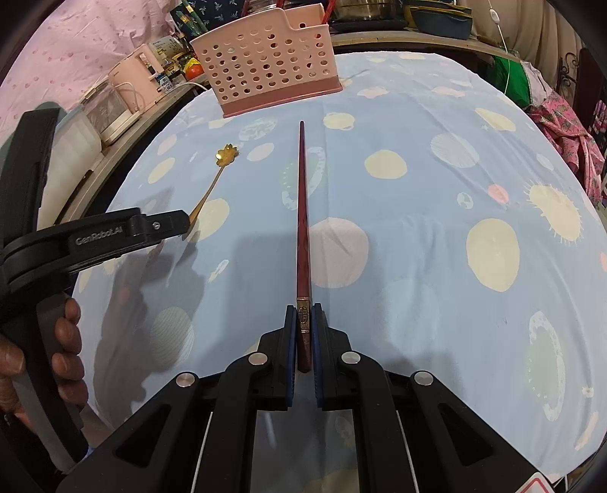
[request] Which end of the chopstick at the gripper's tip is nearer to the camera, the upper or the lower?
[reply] the lower end
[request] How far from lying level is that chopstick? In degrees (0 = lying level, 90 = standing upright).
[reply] 2 deg
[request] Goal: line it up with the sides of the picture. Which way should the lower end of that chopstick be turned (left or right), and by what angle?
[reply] turn it 1 deg left
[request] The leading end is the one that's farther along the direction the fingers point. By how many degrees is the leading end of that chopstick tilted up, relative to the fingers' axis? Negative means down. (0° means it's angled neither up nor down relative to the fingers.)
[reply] 42
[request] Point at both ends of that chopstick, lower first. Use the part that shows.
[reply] column 305, row 372 and column 301, row 121
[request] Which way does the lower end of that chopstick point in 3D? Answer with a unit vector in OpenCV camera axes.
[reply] x=0.01, y=0.82, z=-0.57
